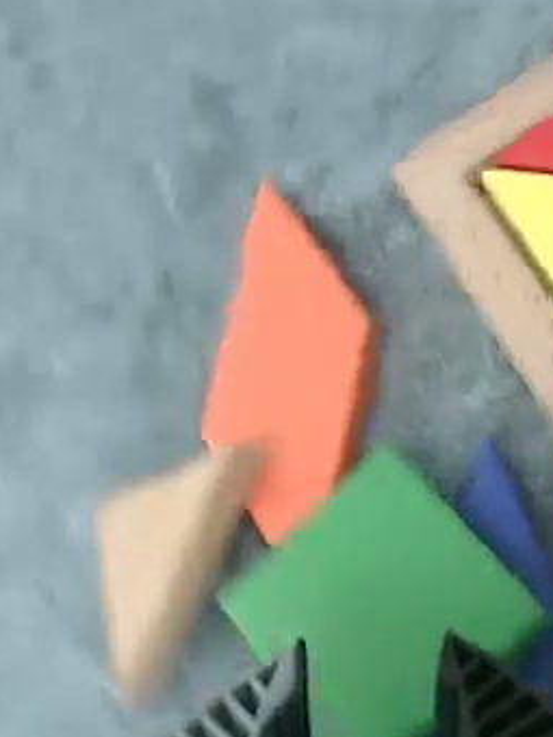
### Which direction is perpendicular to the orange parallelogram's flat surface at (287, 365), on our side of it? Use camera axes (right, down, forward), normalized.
(-0.39, -0.29, -0.87)

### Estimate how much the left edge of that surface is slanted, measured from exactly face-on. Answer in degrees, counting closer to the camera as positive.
-23

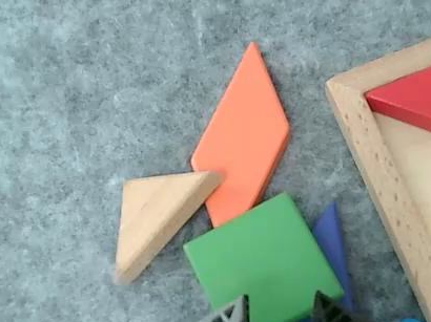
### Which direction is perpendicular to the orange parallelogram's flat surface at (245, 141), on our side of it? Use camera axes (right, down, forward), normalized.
(-0.26, -0.40, -0.88)

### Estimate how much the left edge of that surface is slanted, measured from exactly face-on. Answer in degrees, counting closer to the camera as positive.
-13

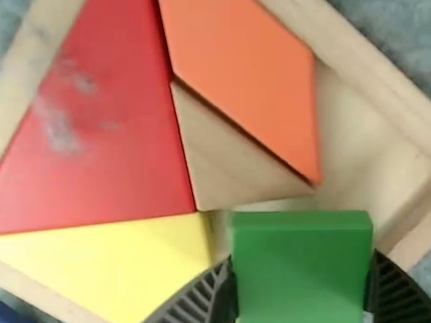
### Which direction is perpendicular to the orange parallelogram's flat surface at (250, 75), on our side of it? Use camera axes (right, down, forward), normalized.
(-0.15, 0.27, -0.95)

